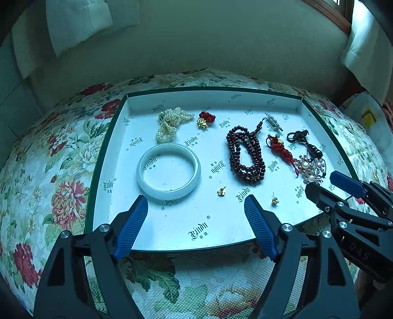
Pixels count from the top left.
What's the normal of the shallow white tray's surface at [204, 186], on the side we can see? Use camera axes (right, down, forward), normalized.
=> [0.04, -0.58, -0.81]
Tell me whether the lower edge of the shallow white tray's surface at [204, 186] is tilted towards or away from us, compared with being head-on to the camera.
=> Towards us
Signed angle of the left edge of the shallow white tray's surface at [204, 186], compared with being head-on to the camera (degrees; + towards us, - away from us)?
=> 5
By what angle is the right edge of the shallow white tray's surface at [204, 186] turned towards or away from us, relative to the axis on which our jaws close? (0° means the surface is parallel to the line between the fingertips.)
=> 1 deg away from us
